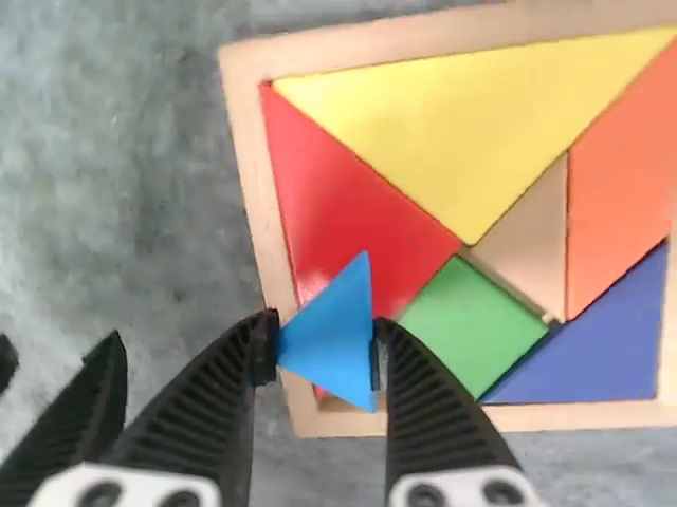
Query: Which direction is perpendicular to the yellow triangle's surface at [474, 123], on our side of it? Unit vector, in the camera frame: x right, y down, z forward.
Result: x=-0.16, y=0.30, z=-0.94
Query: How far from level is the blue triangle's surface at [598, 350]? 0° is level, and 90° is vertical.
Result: 2°.
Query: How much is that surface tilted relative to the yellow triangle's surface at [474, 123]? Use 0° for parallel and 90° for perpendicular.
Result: 1°.
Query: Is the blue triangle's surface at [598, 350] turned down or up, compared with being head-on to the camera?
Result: Down.
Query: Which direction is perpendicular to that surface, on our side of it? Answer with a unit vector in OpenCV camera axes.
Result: x=-0.13, y=0.30, z=-0.94
